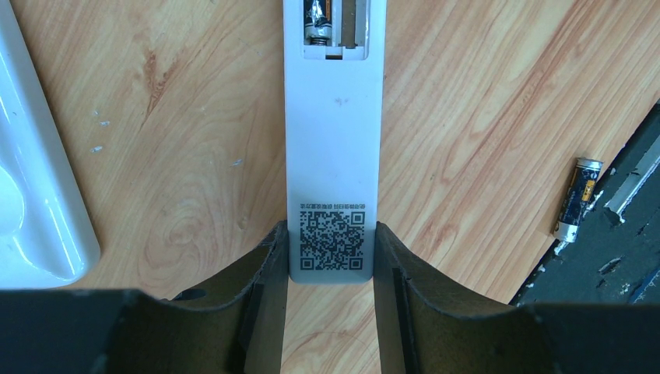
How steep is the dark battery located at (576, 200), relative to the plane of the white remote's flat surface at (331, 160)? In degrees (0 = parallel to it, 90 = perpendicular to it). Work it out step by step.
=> Ends: upper (590, 159); lower (562, 240)
Axis, lower to upper (right, down, forward): [0.17, -0.96, -0.22]
Other normal: [0.06, 0.22, -0.97]
Result: 0°.
